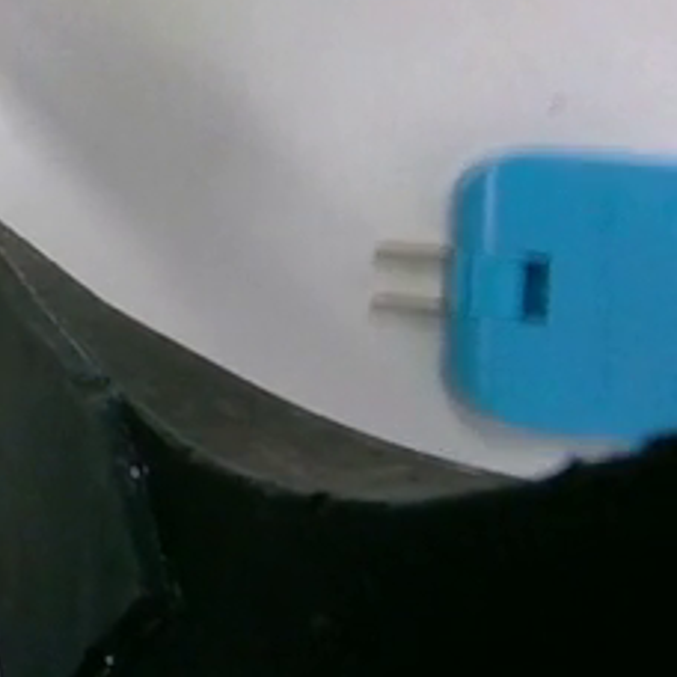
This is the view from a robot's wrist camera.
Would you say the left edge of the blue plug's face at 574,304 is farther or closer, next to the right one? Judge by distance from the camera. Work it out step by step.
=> Normal (right, down, forward): (0.20, 0.07, -0.98)
Result: Closer
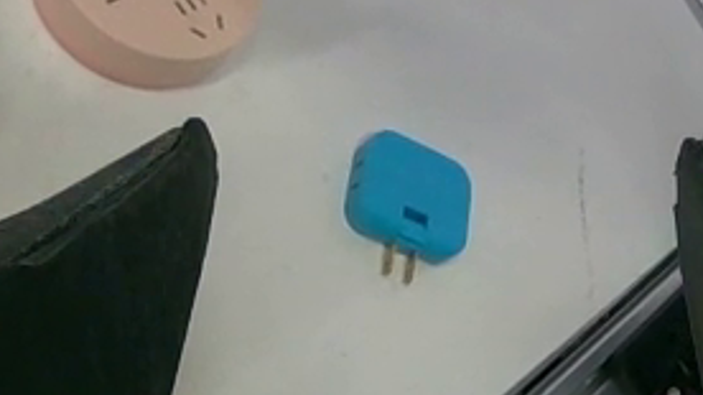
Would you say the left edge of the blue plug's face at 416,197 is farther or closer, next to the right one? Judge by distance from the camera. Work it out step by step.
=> Normal (right, down, forward): (0.51, -0.34, -0.79)
Result: Closer
